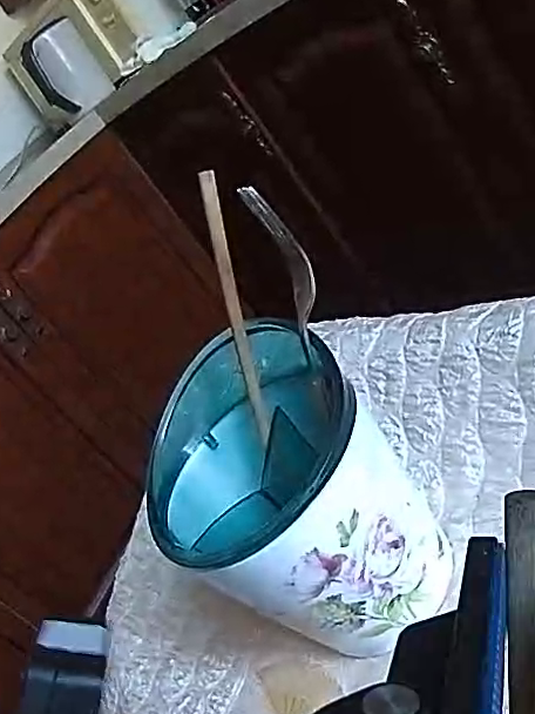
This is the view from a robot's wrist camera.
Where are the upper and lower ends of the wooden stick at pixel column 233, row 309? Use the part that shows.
column 205, row 170 and column 268, row 446
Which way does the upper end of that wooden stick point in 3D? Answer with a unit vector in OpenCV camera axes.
(-0.25, -0.97, -0.08)
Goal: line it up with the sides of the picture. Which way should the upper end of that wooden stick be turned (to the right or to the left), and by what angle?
turn it to the right by 13°
